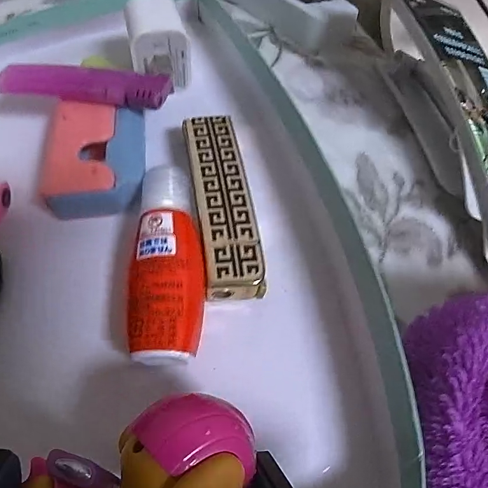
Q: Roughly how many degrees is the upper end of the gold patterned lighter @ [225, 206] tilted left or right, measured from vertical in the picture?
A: 12 deg left
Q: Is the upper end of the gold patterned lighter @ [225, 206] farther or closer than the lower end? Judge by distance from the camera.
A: Farther
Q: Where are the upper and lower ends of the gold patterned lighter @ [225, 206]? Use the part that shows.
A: [203, 115] and [242, 299]
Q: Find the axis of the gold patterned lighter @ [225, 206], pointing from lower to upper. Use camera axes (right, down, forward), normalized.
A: (-0.16, -0.88, 0.45)
